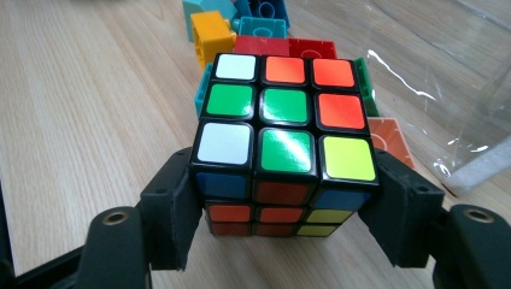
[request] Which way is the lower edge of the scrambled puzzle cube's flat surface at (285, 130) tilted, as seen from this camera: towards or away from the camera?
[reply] towards the camera
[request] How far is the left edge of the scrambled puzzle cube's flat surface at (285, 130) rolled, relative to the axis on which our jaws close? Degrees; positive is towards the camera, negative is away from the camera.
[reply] 2
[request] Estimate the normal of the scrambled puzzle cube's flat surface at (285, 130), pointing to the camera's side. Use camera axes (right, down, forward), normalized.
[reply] x=0.05, y=-0.53, z=-0.84
